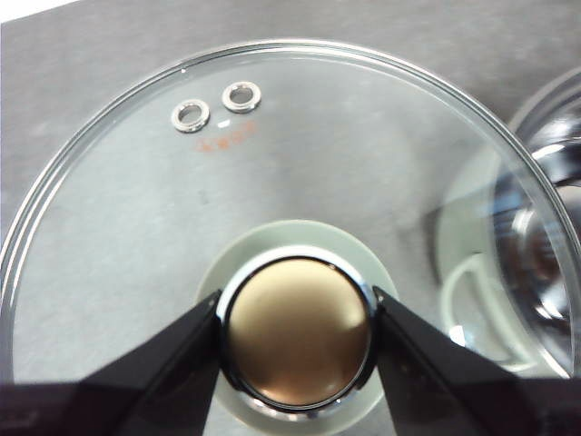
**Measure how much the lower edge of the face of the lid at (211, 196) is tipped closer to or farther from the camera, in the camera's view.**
19° closer to the camera

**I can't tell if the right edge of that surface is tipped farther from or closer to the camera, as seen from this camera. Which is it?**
closer to the camera

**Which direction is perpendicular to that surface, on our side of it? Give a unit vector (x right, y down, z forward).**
(-0.11, -0.26, -0.96)

